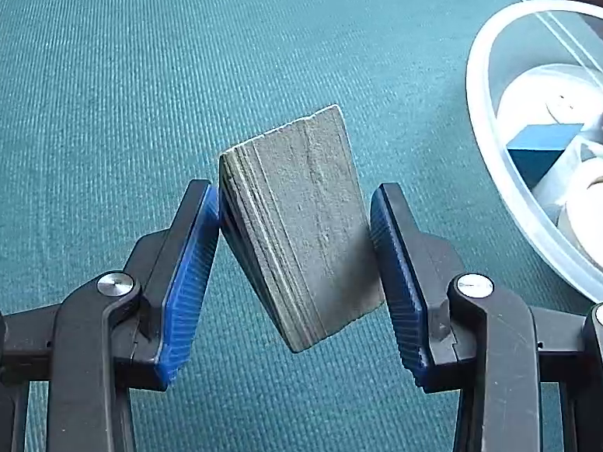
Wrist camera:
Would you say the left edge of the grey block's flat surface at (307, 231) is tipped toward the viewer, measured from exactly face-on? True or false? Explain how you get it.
Normal (right, down, forward): (0.41, 0.22, -0.89)
Result: true
